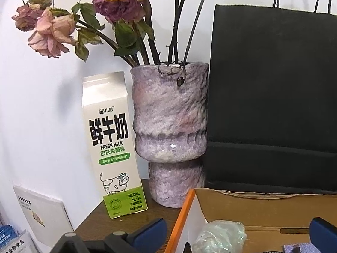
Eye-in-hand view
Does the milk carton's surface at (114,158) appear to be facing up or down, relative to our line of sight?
Down.
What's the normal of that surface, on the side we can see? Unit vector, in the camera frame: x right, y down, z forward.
(0.24, 0.22, -0.94)
